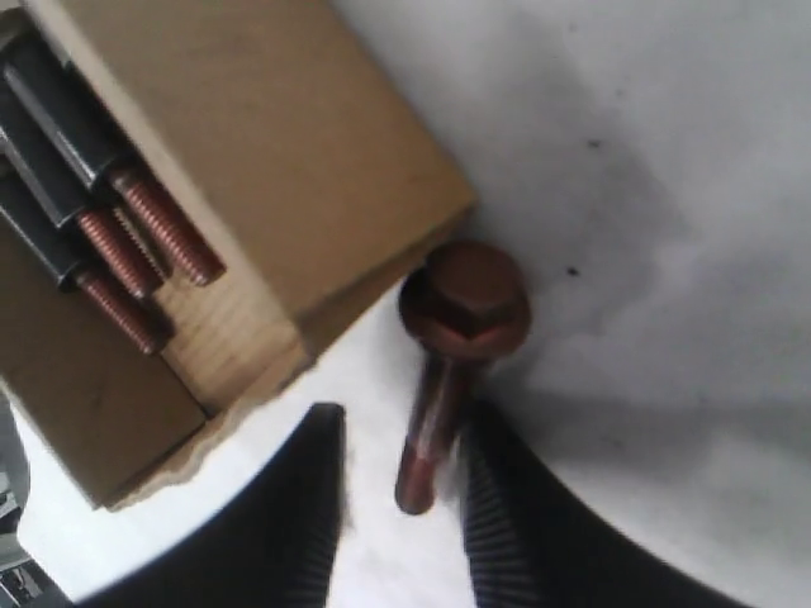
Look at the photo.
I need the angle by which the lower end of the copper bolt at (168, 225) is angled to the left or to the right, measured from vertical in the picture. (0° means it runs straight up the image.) 39 degrees right.
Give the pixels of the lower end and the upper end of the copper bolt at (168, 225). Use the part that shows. (213, 281) and (120, 166)
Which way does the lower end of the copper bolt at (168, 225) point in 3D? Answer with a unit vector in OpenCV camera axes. x=0.63, y=0.78, z=0.03
